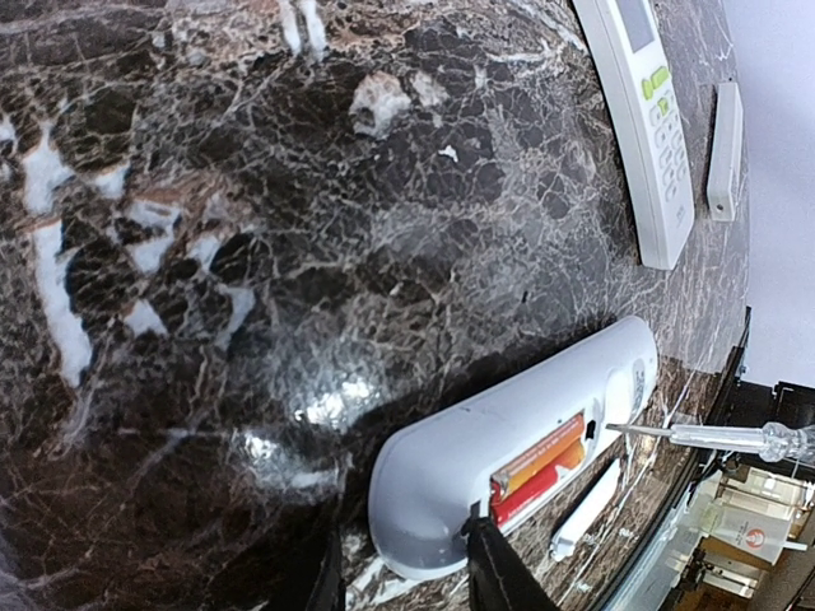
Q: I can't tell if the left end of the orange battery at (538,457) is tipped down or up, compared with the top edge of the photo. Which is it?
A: down
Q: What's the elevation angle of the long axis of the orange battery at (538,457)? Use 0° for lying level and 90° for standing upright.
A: 1 degree
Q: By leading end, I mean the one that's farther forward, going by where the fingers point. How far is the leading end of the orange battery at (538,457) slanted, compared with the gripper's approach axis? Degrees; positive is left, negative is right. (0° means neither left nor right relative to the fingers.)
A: -51
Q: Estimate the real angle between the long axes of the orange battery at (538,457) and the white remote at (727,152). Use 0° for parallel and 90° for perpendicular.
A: 47 degrees
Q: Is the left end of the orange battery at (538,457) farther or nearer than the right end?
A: nearer
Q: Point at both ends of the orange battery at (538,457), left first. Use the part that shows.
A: (488,494) and (585,418)
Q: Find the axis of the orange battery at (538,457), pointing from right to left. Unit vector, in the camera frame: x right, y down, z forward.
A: (-0.77, 0.22, -0.61)
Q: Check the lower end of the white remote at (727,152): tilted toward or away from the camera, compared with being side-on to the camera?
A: toward
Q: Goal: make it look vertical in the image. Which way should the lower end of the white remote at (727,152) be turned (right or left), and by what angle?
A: turn it right by 5 degrees
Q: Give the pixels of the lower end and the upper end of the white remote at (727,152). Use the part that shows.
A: (719,220) and (731,82)
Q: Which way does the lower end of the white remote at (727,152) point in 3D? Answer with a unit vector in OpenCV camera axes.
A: (-0.47, 0.85, -0.23)
